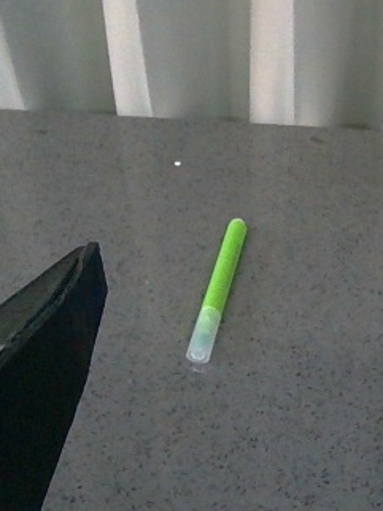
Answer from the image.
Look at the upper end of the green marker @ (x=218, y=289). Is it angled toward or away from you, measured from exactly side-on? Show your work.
Ends: upper (x=240, y=219); lower (x=195, y=363)
Axis, lower to upper (right, down, forward): (0.26, -0.70, 0.67)
Result: Away from me
